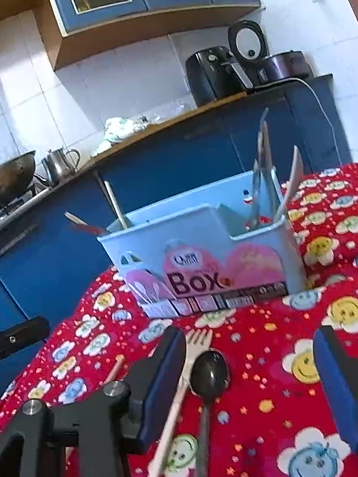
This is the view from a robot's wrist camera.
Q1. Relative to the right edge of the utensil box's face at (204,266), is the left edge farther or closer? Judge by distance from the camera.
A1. Farther

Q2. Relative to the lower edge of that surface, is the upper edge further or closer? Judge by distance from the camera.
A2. Closer

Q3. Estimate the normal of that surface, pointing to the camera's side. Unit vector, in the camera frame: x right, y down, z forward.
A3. [-0.32, 0.48, -0.82]

